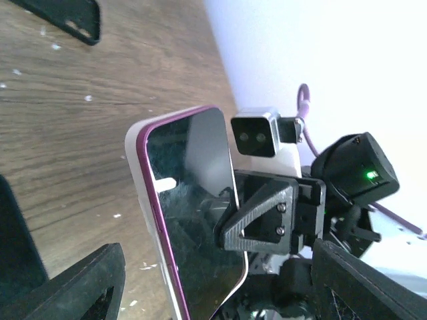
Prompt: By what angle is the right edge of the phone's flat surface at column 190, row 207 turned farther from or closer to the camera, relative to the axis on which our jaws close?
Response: 53 deg farther from the camera

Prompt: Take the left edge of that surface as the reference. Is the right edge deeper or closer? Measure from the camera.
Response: deeper

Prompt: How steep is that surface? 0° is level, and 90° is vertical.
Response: 18 deg

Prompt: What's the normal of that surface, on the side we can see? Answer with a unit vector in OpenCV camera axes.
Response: (0.78, 0.04, -0.62)

